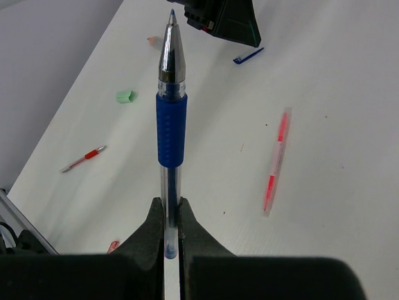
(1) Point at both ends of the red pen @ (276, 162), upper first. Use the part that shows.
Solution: (288, 108) and (265, 215)
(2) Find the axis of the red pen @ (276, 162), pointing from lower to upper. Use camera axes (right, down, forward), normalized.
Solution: x=0.27, y=-0.91, z=0.32
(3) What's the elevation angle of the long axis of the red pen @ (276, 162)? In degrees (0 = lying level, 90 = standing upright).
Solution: 0°
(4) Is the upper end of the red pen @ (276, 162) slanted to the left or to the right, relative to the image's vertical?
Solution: right
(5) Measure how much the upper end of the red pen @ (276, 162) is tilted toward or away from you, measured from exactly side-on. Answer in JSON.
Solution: {"direction": "away", "degrees": 20}
